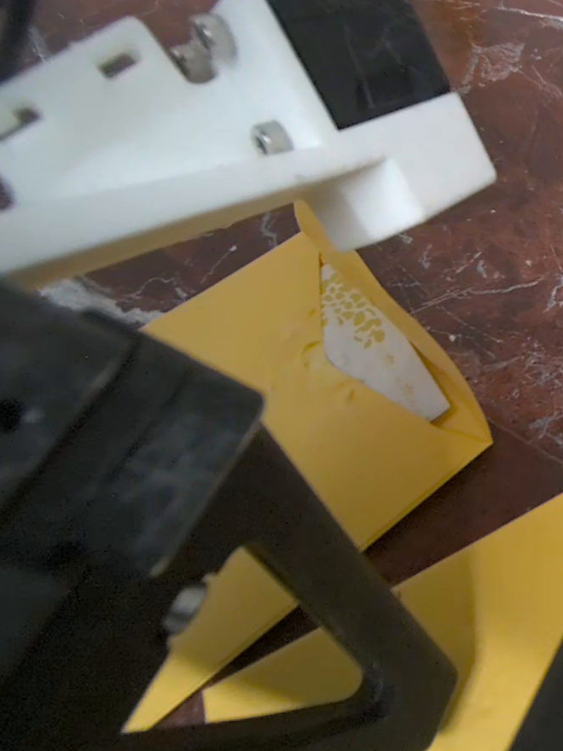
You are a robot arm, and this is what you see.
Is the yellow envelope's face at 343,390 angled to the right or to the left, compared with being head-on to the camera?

Left.

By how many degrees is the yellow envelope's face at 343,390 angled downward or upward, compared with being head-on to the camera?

31 deg up.

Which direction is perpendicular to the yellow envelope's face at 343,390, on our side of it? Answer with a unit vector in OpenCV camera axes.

[-0.50, -0.49, -0.72]

